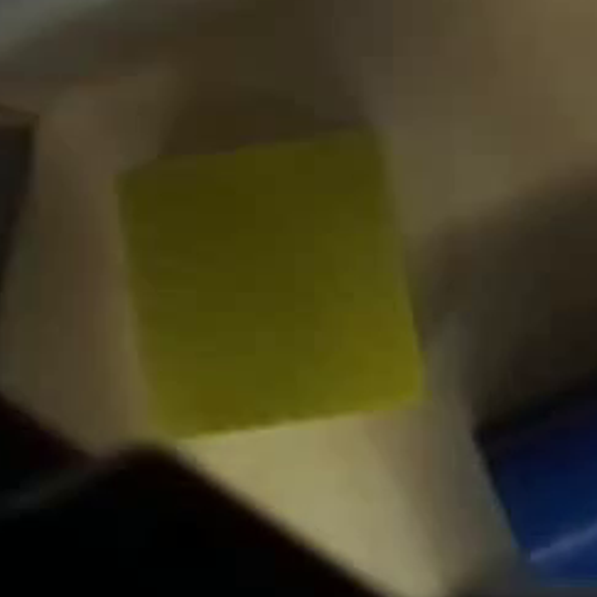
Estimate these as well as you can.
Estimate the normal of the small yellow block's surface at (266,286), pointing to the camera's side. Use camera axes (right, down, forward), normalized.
x=-0.08, y=0.01, z=-1.00

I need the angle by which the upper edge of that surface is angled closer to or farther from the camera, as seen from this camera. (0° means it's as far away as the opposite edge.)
0 deg

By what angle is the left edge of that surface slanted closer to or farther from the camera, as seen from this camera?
6 deg farther

